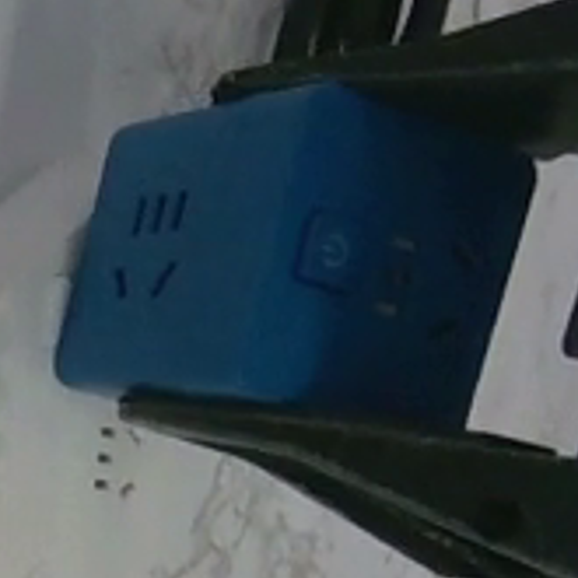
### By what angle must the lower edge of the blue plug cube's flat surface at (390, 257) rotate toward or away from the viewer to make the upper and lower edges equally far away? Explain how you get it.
Normal (right, down, forward): (0.61, -0.01, -0.79)
Result: turn it away from the viewer by 2°

